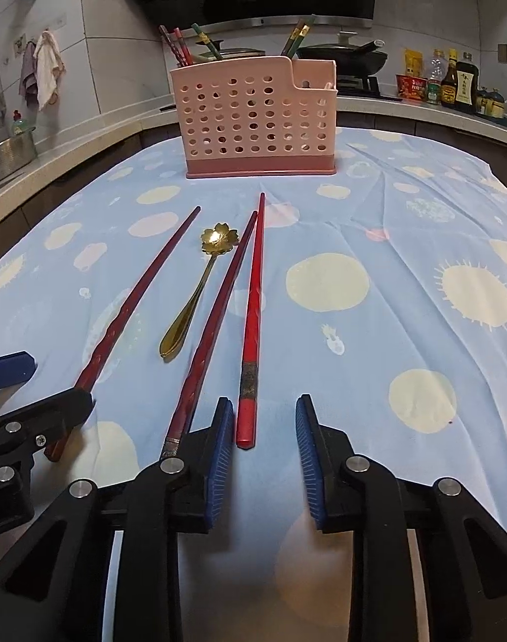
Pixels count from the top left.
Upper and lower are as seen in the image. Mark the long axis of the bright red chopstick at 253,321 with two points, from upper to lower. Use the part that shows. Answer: 262,192 and 245,450
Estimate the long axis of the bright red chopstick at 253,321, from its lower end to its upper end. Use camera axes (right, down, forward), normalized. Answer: x=0.05, y=-0.71, z=0.70
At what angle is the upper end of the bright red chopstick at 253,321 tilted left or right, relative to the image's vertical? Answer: right by 4°
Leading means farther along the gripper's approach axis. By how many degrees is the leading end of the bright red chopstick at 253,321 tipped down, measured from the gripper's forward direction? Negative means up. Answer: -33
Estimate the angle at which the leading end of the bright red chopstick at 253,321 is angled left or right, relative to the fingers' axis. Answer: right by 1°
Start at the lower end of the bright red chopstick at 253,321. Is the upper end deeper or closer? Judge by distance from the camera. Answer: deeper
